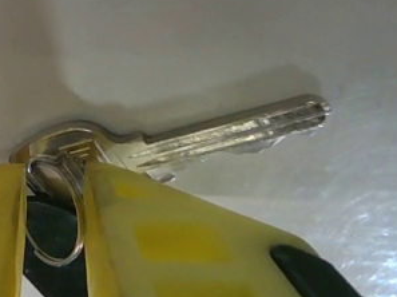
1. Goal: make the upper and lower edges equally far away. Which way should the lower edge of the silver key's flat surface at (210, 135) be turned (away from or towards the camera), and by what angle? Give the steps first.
Normal (right, down, forward): [0.09, 0.76, -0.65]
Result: Turn it towards the camera by 48 deg.
